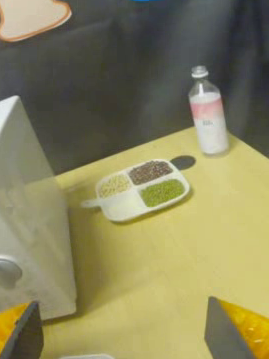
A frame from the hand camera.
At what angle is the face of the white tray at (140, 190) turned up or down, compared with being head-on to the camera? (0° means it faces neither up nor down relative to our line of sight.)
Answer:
48° up
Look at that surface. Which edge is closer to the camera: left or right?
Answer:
right
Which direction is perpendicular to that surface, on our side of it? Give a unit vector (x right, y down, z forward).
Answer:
(-0.30, -0.74, -0.61)
